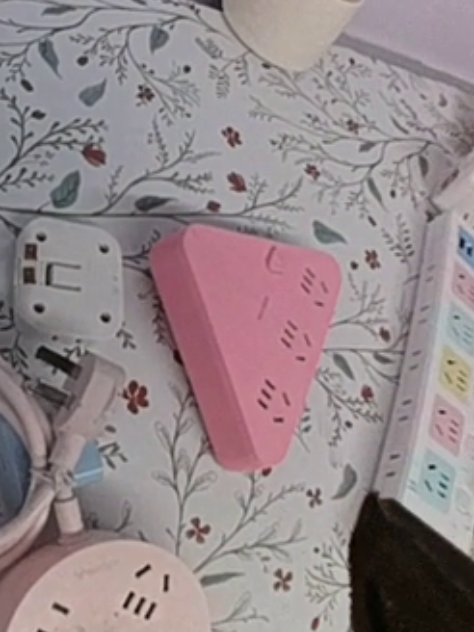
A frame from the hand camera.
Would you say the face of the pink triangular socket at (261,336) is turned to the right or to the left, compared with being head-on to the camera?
To the right.

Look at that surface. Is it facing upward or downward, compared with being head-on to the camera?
Upward.

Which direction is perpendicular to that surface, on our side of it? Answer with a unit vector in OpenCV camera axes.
[0.69, -0.23, -0.68]

